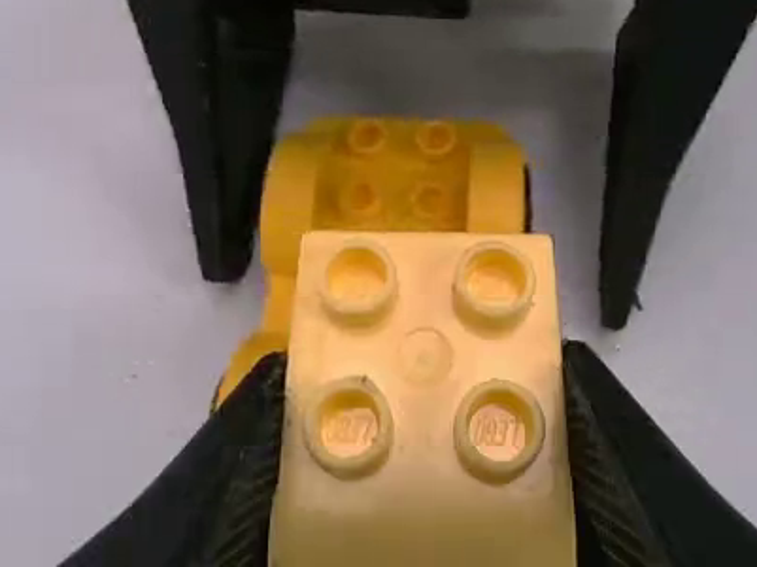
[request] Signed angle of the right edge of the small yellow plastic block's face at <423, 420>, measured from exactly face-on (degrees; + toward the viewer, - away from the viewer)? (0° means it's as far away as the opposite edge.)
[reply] 1
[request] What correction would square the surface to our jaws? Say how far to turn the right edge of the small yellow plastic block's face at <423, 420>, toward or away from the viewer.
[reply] Turn it 1 deg away from the viewer
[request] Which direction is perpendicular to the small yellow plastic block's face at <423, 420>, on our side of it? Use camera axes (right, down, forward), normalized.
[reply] x=-0.07, y=-0.26, z=-0.96
